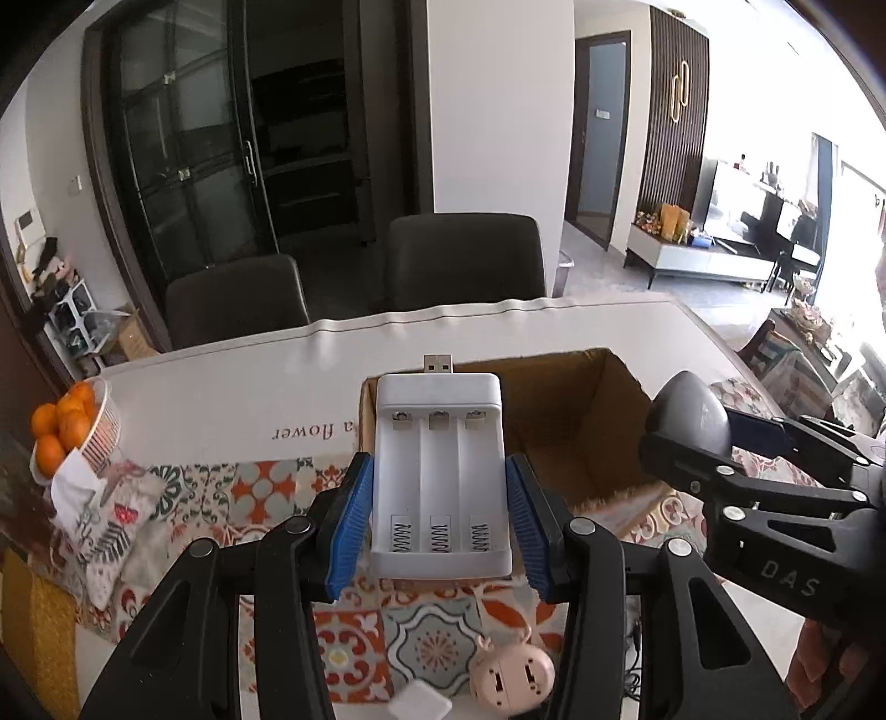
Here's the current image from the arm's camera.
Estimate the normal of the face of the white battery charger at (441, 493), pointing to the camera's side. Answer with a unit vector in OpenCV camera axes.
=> [0.00, -0.56, -0.83]
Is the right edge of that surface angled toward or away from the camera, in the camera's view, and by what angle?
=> 0 degrees
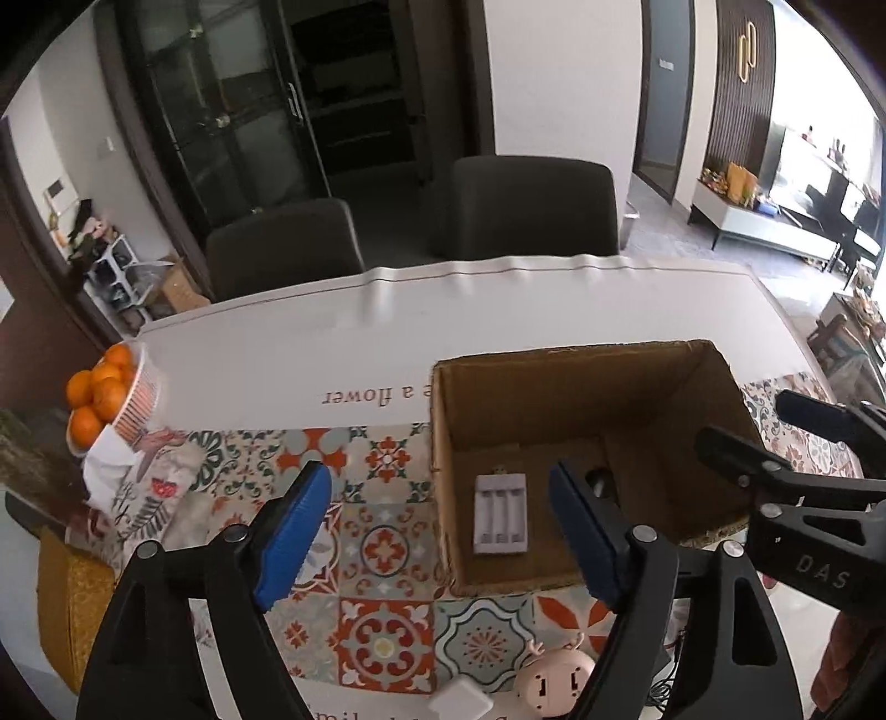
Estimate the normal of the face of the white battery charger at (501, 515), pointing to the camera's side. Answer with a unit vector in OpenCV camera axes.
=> [-0.11, -0.62, -0.78]
